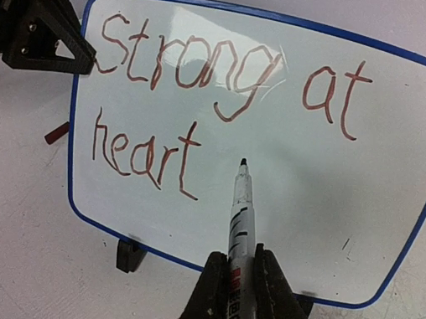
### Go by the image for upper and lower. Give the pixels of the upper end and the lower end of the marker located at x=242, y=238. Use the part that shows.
x=244, y=158 and x=240, y=318

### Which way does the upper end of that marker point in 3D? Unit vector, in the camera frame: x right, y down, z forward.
x=0.11, y=-0.53, z=0.84

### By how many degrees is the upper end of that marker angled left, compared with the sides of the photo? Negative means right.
-1

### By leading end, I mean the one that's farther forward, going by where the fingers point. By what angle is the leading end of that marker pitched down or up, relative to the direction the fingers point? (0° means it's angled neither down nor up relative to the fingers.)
down by 2°

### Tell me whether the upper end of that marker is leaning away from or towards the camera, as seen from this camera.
away

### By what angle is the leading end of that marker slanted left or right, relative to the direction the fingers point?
right by 2°

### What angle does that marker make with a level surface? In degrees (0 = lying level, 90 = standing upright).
19°

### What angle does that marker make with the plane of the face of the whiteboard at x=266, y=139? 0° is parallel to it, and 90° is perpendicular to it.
73°

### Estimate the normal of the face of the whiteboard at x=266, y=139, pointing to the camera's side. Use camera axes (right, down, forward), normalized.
x=-0.29, y=0.30, z=-0.91

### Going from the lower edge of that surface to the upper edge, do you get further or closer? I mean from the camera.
closer

